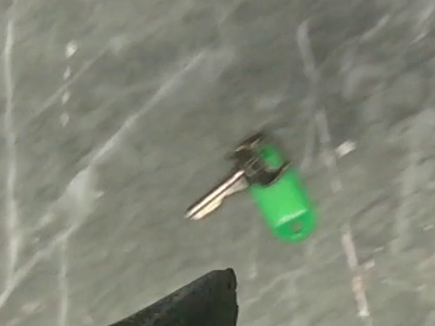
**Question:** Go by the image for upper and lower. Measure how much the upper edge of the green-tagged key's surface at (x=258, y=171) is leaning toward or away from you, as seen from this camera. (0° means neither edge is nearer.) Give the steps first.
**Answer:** Normal (right, down, forward): [-0.07, -0.02, -1.00]
Result: 0°

